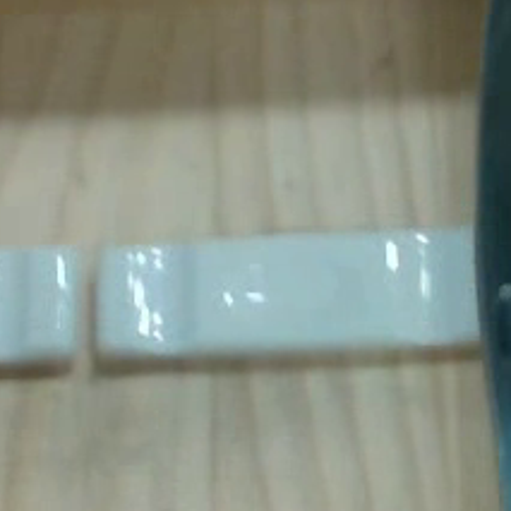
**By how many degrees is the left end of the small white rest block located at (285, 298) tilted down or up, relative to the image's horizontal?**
Down by 4°.

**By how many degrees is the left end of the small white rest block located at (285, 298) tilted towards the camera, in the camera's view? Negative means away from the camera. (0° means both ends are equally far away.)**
-4

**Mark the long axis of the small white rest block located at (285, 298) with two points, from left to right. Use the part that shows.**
(96, 310) and (474, 285)

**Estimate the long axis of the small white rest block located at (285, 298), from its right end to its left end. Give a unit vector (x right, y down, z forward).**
x=-0.99, y=0.07, z=0.08

